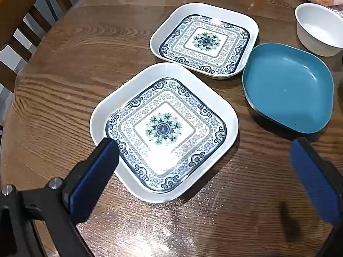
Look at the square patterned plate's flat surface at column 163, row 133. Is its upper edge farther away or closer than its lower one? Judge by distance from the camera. Farther away.
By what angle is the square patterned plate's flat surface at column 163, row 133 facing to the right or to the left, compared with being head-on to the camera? Left by 11 degrees.
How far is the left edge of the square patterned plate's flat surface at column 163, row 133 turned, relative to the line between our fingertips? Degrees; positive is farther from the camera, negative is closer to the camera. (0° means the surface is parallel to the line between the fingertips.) 0
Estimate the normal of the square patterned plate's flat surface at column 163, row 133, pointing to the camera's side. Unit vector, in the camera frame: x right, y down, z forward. (-0.14, -0.38, -0.91)
